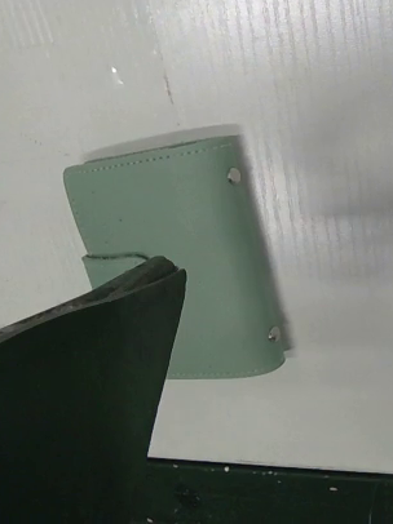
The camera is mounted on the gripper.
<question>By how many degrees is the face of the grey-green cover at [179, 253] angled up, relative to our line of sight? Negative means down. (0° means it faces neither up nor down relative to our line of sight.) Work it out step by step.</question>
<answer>Normal (right, down, forward): x=-0.40, y=0.37, z=-0.84
Result: -23</answer>
